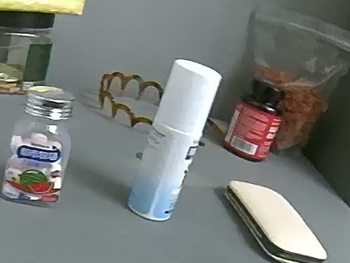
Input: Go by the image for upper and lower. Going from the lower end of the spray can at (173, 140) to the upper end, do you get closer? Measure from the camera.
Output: Yes.
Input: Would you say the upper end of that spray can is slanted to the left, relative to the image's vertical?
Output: No.
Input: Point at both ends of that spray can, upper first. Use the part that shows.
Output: (200, 64) and (146, 218)
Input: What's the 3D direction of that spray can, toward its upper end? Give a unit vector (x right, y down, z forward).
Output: [0.32, -0.91, -0.26]
